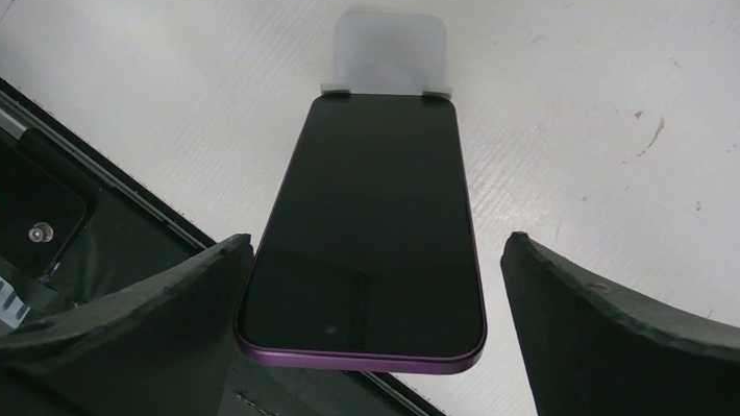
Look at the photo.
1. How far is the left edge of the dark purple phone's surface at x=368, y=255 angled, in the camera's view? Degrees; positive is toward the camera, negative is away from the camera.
-1
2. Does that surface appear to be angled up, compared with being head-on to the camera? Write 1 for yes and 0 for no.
1
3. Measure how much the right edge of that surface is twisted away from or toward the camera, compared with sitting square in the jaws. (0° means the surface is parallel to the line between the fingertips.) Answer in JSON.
{"direction": "away", "degrees": 1}
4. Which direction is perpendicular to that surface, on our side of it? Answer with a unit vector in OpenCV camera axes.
(0.00, -0.76, -0.65)
